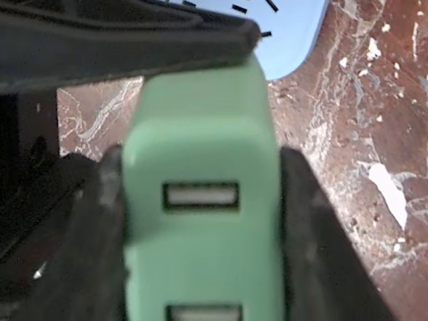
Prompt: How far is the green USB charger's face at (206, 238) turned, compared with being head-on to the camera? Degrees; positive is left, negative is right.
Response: 2

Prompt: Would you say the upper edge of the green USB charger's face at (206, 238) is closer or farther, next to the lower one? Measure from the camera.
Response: closer

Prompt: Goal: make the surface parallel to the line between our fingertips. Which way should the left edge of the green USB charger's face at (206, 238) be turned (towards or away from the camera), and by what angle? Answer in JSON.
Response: {"turn": "towards", "degrees": 3}

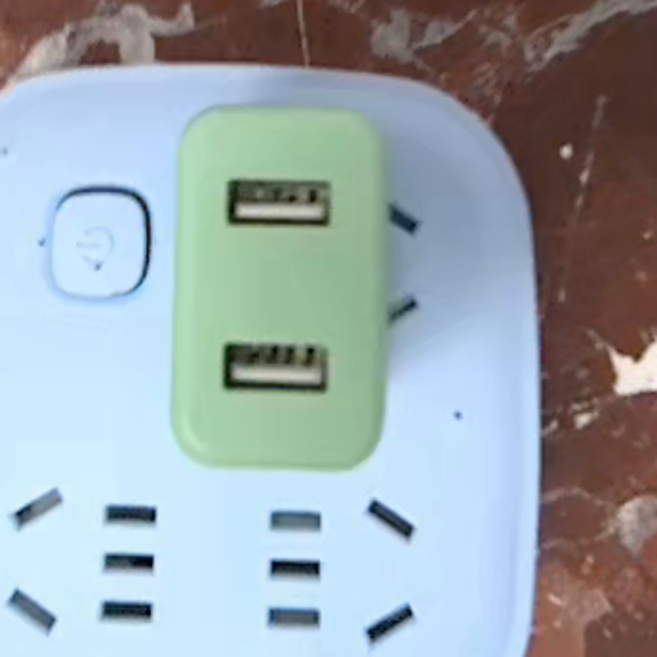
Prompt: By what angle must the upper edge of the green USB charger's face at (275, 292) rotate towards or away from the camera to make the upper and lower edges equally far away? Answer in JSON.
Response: {"turn": "away", "degrees": 5}

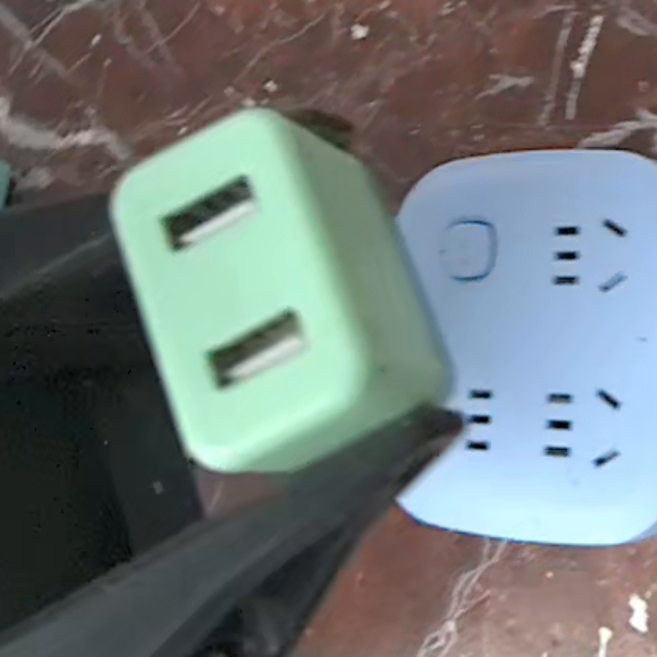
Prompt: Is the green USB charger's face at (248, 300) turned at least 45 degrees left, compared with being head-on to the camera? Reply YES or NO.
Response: NO

